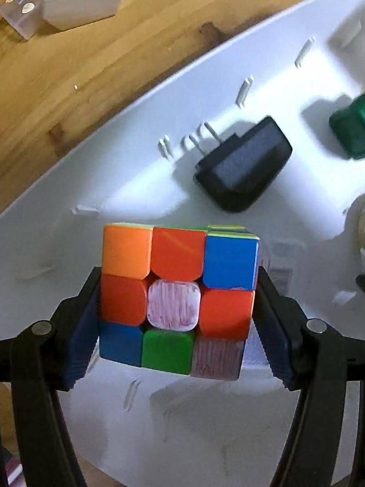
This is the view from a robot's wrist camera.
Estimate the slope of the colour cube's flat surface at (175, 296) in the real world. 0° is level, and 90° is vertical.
9°
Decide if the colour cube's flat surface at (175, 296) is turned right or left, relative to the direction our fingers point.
Left
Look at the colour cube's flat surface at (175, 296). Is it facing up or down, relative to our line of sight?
Down
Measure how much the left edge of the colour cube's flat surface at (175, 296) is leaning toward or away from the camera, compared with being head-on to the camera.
10° away from the camera
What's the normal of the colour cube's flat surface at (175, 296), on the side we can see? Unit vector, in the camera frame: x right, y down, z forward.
(-0.15, 0.10, -0.98)
